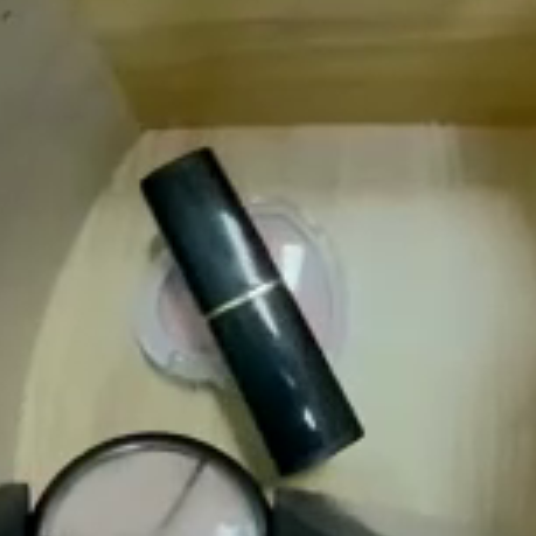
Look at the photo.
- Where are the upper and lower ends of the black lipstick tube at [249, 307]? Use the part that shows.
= [170, 160] and [329, 461]
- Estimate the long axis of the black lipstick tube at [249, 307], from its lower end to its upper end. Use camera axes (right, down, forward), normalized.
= x=-0.48, y=-0.87, z=0.11
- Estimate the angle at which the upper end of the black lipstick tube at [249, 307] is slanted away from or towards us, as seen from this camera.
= Away from us by 4°.
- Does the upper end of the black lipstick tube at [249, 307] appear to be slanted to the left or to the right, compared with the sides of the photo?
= To the left.
